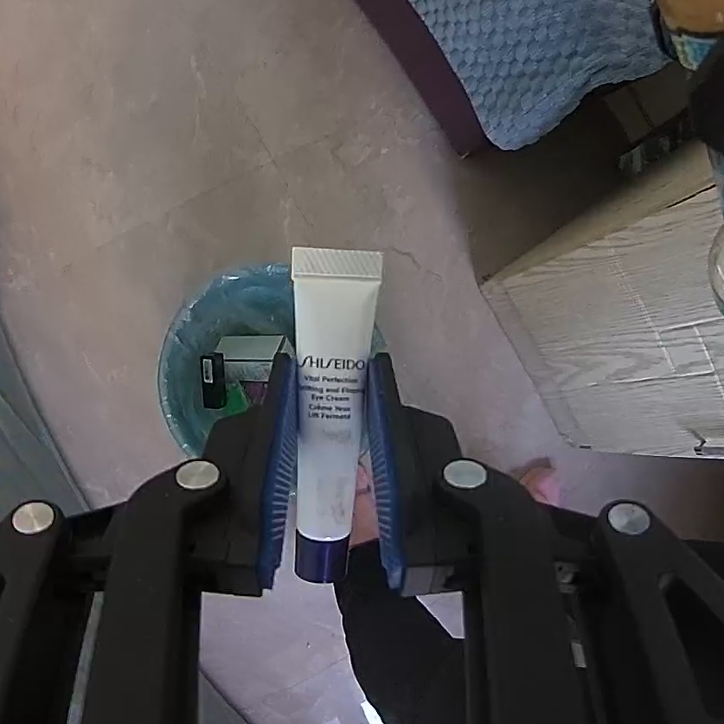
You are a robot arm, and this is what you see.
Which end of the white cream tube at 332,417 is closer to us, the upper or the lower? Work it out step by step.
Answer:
Ends: upper 343,250; lower 319,581
Axis, lower to upper (right, down, forward): x=0.07, y=-0.97, z=-0.22
Result: upper
